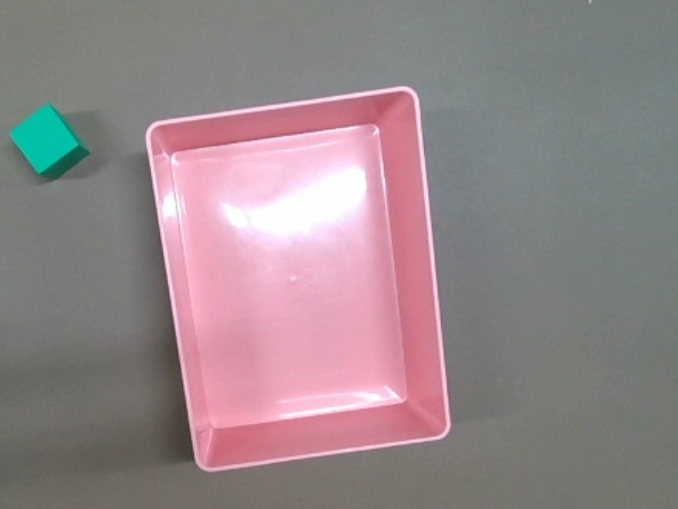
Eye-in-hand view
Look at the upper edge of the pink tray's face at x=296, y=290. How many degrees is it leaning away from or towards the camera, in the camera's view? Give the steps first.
Normal (right, down, forward): x=0.16, y=0.03, z=-0.99
Result: towards the camera by 5 deg

